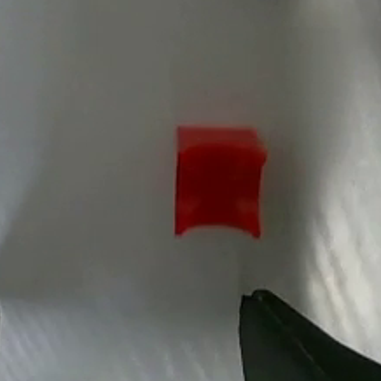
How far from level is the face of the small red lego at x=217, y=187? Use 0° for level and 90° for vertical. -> 10°
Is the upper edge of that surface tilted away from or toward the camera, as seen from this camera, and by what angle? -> 8° toward the camera
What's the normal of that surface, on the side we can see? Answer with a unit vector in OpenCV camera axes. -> x=-0.01, y=0.14, z=-0.99
